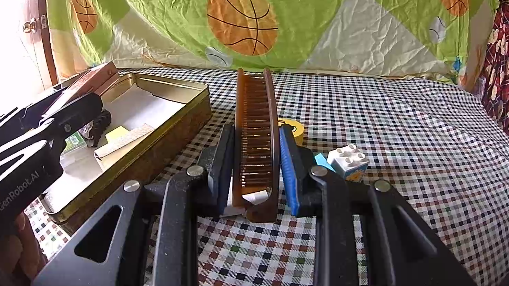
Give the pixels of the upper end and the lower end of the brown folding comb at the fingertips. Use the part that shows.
(256, 68) and (256, 222)

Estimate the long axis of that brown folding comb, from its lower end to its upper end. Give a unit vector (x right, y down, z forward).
(0.00, -0.92, 0.38)

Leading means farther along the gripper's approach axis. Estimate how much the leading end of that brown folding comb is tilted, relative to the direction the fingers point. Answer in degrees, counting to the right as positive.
0

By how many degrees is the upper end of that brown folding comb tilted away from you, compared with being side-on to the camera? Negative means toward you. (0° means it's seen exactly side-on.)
25

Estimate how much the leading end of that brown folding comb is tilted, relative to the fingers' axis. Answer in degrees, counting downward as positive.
-34

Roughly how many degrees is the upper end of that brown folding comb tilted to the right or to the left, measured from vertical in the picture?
0°.

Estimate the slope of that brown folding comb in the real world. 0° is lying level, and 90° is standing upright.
28°.

